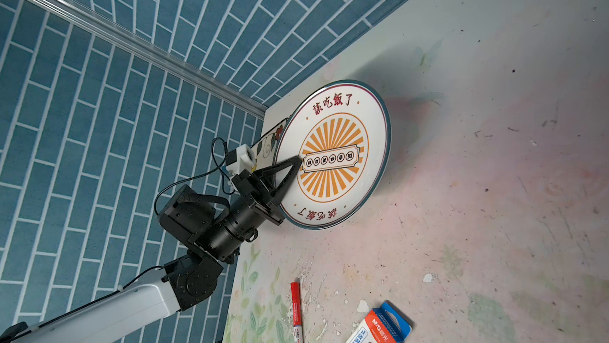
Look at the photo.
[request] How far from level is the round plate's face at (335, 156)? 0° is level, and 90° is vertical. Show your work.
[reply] Normal (right, down, forward): x=-0.65, y=-0.27, z=-0.71
Up: x=-0.78, y=-0.31, z=-0.55
Result: 12°
